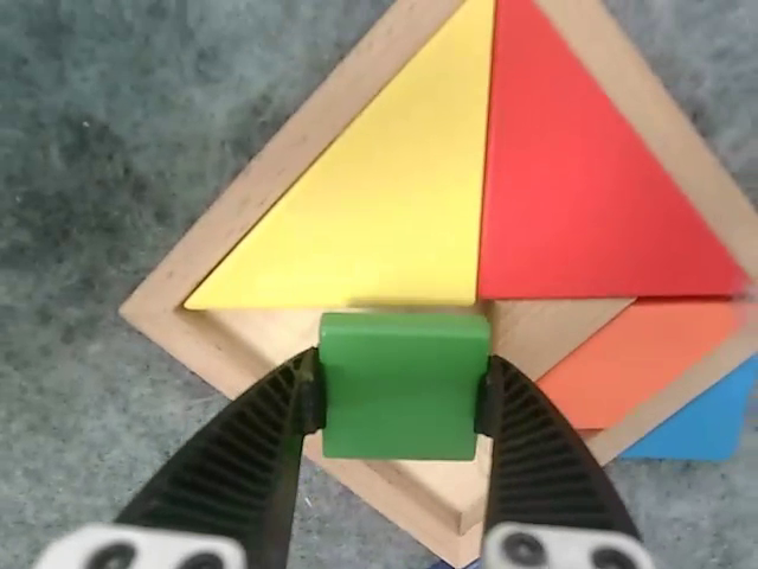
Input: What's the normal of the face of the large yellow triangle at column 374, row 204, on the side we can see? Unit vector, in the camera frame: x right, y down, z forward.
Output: x=0.00, y=0.34, z=-0.94
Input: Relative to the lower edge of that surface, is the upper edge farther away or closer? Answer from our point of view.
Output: Closer
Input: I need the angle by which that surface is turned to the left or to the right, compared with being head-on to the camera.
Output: 1 degree to the left
